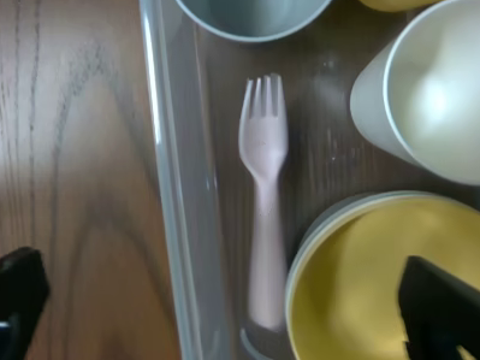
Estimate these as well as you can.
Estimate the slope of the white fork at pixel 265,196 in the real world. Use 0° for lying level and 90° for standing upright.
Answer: 1 degree
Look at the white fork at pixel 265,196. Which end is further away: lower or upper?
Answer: Lower
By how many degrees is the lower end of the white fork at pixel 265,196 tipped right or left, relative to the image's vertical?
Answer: Right by 2 degrees
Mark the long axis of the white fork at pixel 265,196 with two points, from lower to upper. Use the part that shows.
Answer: 270,329 and 259,74
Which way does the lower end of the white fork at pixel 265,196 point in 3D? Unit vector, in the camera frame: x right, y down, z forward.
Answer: x=0.05, y=0.98, z=0.17
